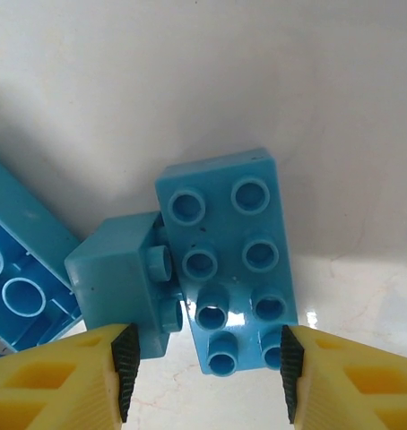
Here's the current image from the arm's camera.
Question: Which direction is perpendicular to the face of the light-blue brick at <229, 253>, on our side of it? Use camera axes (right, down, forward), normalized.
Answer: x=-0.04, y=0.30, z=-0.95

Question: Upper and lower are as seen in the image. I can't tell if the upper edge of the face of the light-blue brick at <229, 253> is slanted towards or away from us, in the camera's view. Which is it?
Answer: towards

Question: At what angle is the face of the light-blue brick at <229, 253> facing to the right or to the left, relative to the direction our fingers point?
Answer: left by 2°

